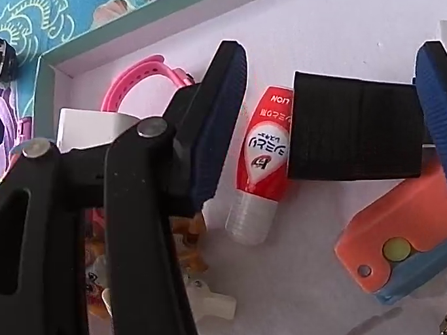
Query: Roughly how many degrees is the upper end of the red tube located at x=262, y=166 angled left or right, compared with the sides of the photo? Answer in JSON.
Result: {"direction": "right", "degrees": 11}
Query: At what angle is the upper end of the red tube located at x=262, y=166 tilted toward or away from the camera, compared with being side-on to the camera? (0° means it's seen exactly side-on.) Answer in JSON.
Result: {"direction": "toward", "degrees": 2}
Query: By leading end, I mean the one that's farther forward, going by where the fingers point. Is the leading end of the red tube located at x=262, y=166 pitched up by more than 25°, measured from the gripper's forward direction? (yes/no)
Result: Yes
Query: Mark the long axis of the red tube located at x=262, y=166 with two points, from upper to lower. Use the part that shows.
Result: x=279, y=86 and x=247, y=245
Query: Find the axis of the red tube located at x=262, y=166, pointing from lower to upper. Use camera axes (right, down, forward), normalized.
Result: x=0.22, y=-0.97, z=-0.05
